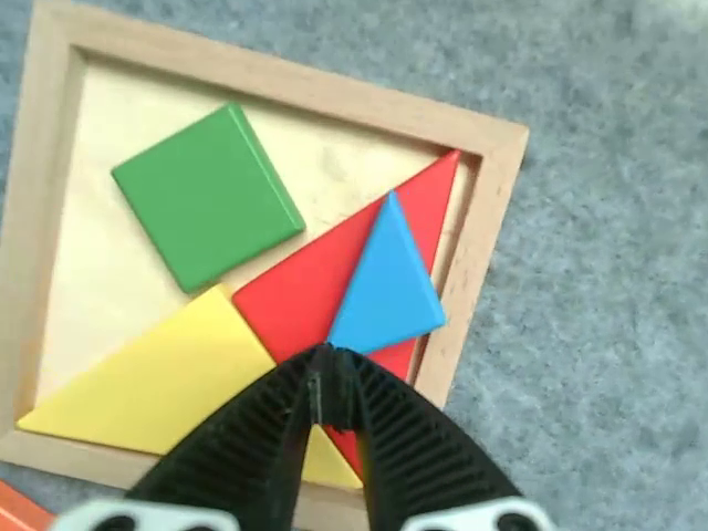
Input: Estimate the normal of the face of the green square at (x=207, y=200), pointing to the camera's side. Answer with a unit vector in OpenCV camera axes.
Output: x=-0.01, y=0.16, z=-0.99
